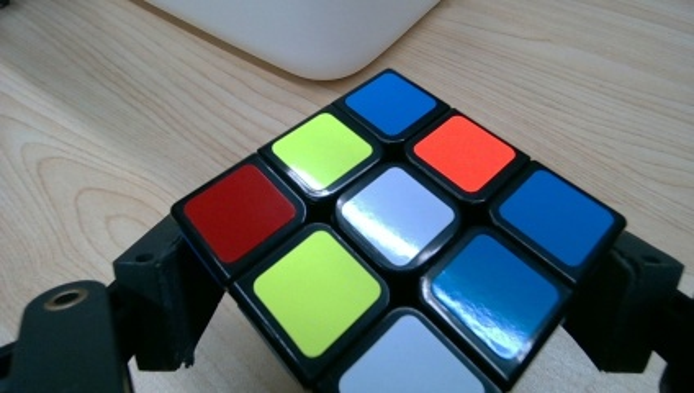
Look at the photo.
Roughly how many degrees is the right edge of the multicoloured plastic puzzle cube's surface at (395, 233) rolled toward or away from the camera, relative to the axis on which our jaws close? toward the camera by 1°
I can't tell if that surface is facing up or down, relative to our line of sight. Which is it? up
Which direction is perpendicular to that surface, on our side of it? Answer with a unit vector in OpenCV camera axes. x=-0.01, y=-0.52, z=-0.86
